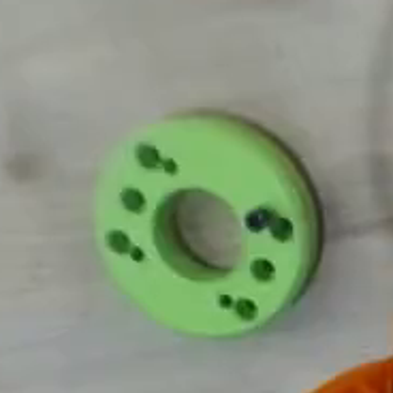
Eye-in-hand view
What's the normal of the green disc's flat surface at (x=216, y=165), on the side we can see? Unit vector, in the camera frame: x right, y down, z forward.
[-0.39, 0.21, -0.90]
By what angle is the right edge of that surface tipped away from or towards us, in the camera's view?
22° towards.
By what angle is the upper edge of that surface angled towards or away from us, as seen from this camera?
11° towards.
